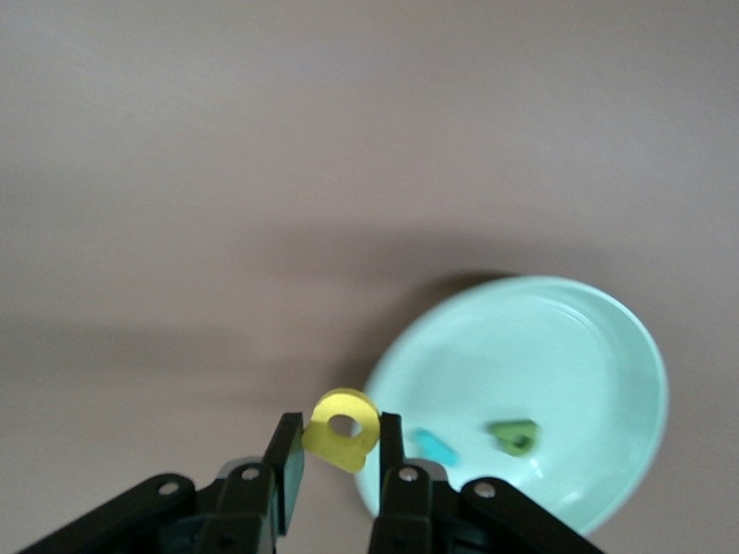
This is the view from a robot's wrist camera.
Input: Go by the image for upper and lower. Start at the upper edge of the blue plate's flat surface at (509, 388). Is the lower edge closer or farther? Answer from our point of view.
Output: farther
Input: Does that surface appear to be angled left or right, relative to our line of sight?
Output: right
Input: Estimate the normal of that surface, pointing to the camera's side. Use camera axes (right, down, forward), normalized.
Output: [0.13, 0.27, -0.95]
